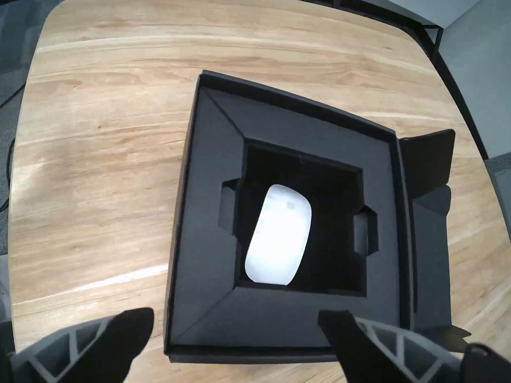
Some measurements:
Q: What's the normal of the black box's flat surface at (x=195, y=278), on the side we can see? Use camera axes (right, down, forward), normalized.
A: (0.35, -0.35, -0.87)
